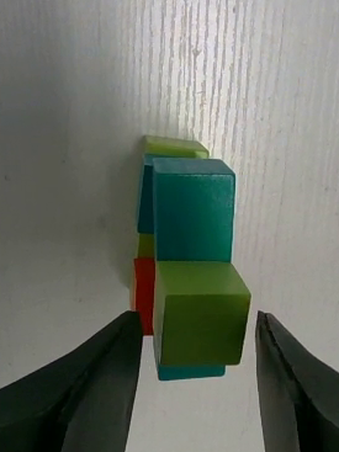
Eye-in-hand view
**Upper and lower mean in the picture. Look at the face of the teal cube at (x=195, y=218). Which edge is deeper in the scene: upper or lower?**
the lower edge

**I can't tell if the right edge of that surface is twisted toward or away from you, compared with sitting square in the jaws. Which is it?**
away from me

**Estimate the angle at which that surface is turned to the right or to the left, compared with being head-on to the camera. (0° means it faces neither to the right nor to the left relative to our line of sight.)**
9 degrees to the right

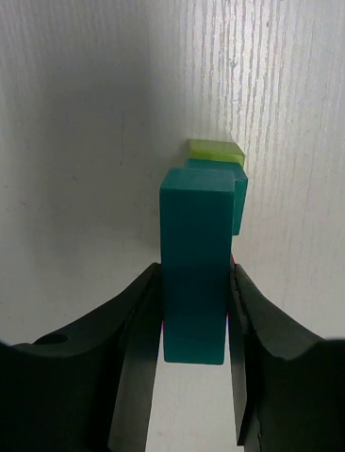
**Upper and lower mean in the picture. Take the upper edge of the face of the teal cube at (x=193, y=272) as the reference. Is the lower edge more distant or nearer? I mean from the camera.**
more distant

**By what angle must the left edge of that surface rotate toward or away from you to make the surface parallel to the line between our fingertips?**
0 degrees

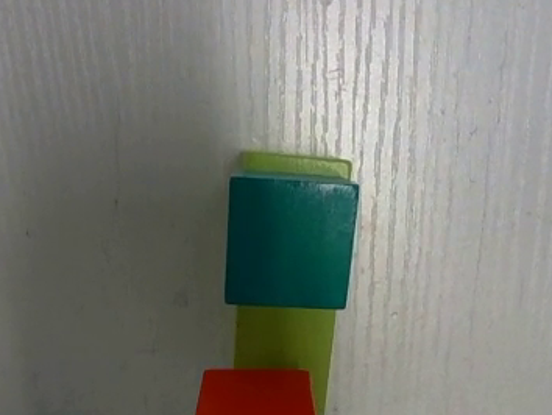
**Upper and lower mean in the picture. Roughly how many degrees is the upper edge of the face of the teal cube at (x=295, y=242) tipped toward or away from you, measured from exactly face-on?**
7 degrees toward me

